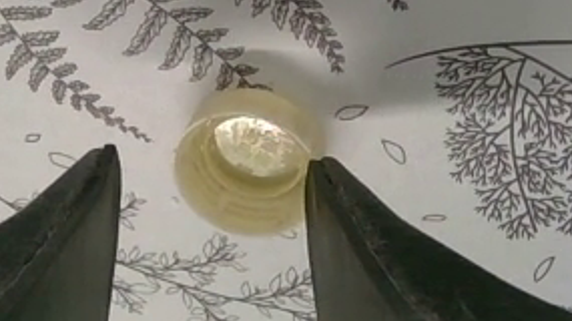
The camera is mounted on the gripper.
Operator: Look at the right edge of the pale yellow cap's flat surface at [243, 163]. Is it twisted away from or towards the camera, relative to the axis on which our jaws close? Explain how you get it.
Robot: Normal (right, down, forward): x=-0.23, y=0.46, z=-0.86
Line between the fingertips: x=1.00, y=0.00, z=0.08
Result: Towards
